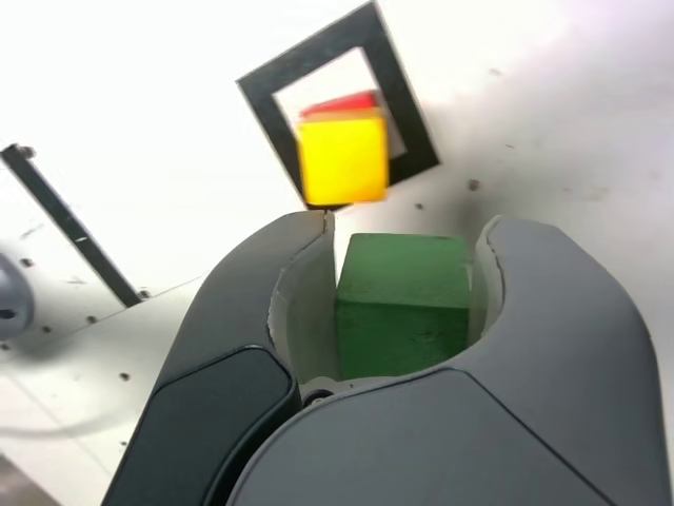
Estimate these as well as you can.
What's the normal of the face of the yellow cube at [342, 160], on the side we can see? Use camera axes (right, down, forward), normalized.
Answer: [-0.12, 0.43, -0.90]
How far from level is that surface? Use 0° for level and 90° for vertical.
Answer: 1 degree.
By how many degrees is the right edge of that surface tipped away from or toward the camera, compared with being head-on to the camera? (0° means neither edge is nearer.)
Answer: Toward by 6 degrees.
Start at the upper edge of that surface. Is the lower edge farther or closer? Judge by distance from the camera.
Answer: Farther.
